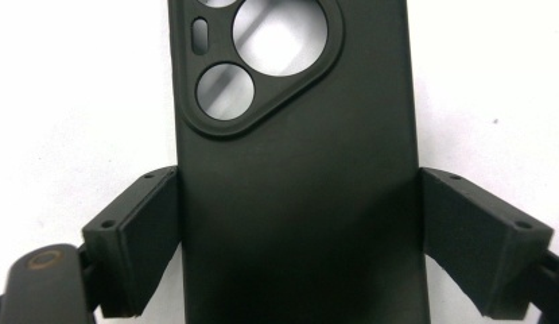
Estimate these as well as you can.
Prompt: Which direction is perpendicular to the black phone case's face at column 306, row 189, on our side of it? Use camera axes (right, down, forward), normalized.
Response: [0.01, -0.03, -1.00]

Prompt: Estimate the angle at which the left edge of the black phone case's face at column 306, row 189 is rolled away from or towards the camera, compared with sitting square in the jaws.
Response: away by 1°

